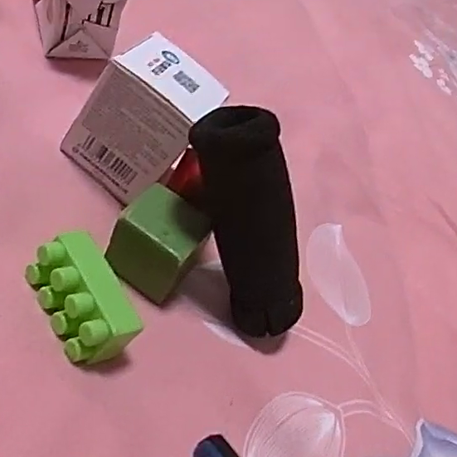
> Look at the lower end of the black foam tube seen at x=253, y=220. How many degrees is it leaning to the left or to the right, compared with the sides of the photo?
9° right.
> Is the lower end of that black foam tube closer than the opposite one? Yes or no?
No.
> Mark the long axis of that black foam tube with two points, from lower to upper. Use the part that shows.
x=266, y=336 and x=230, y=106
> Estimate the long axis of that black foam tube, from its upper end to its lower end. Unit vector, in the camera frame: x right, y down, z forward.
x=0.15, y=0.86, z=0.49
